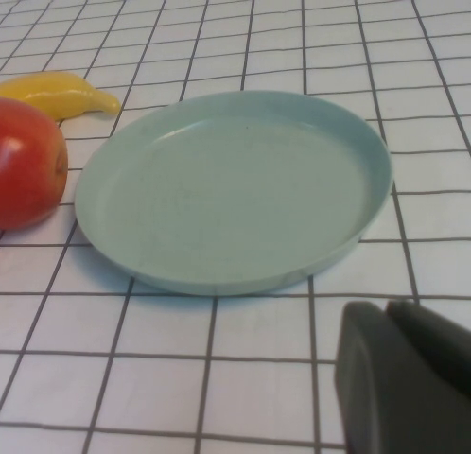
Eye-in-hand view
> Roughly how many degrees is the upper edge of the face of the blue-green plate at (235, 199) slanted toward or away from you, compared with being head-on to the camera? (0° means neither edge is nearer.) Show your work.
Normal (right, down, forward): (-0.10, -0.73, -0.67)
Result: 50 degrees away from me
